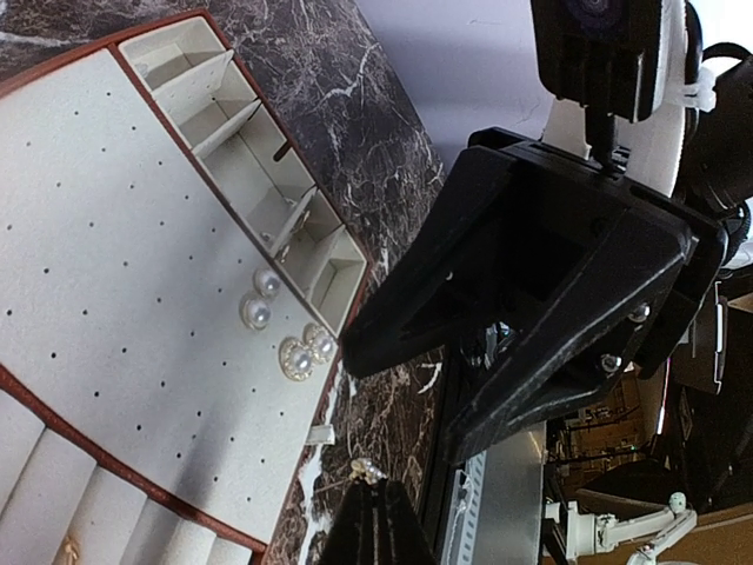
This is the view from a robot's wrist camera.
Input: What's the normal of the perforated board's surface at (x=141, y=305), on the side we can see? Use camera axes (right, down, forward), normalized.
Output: x=0.85, y=-0.23, z=-0.47
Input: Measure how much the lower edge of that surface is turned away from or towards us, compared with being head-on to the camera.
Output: 12° towards
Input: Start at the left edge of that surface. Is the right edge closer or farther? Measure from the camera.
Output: Farther
